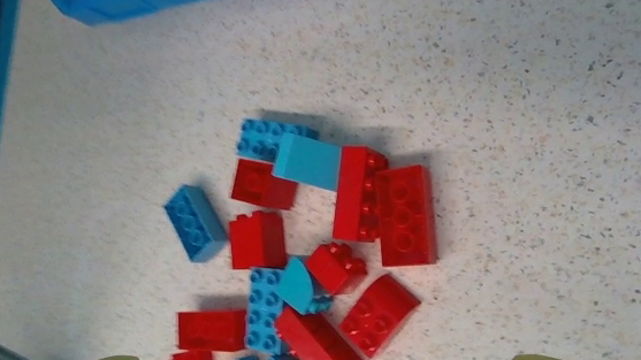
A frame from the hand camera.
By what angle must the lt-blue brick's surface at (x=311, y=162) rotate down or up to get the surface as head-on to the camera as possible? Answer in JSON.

{"turn": "down", "degrees": 6}

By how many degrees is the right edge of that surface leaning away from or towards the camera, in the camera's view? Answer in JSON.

{"direction": "away", "degrees": 14}

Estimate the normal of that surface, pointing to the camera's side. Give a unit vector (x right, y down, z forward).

x=0.26, y=-0.07, z=-0.96

